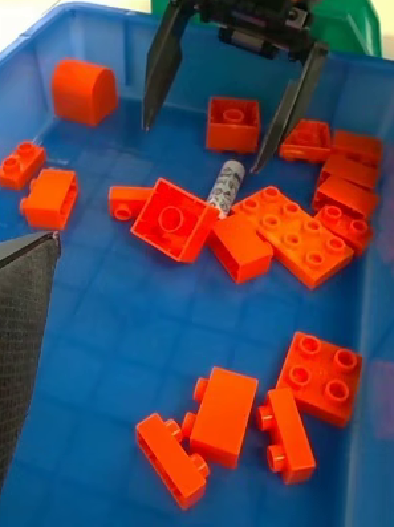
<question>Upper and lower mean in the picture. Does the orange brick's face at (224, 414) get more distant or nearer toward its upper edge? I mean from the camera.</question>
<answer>More distant.</answer>
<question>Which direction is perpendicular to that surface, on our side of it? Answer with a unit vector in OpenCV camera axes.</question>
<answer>(0.04, -0.63, -0.77)</answer>
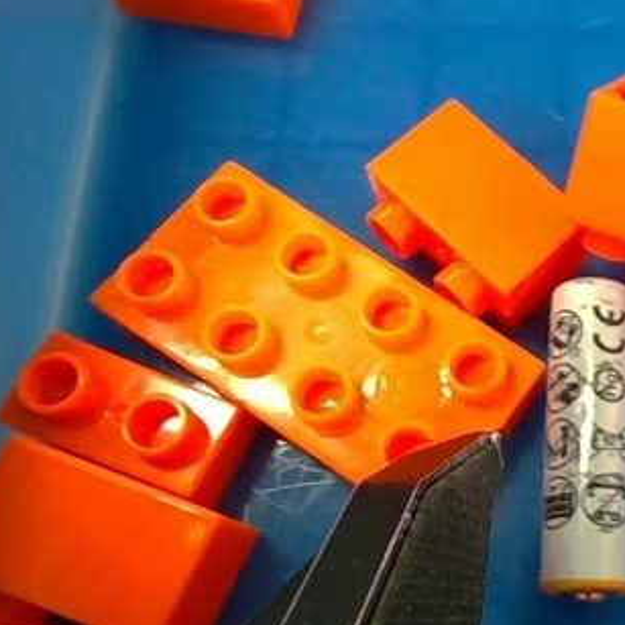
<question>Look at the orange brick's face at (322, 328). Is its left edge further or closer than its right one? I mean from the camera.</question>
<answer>Further.</answer>
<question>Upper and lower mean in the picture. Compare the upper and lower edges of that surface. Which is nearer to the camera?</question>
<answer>Lower.</answer>
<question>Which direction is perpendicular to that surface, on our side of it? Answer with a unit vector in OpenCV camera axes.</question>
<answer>(-0.21, -0.39, -0.90)</answer>
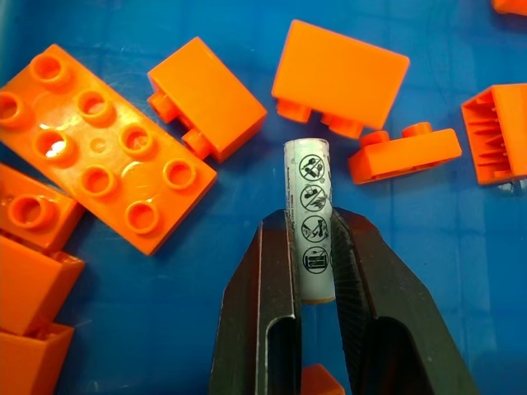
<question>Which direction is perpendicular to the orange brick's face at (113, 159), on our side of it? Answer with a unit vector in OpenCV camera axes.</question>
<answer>(0.18, -0.17, -0.97)</answer>
